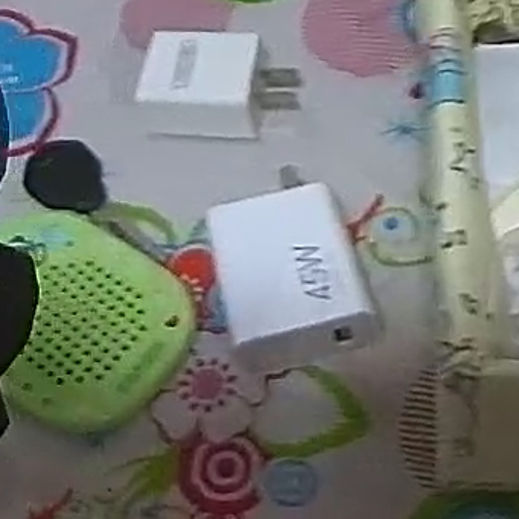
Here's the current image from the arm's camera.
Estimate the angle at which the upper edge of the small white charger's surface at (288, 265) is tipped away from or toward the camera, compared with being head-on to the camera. Away by 31 degrees.
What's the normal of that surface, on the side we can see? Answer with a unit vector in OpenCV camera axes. [-0.20, -0.51, -0.84]
